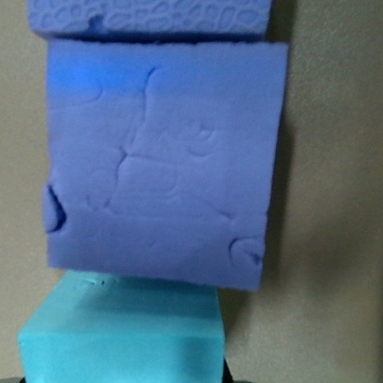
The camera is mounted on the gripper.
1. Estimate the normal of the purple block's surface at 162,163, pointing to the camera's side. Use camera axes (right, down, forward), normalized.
(-0.03, 0.13, -0.99)
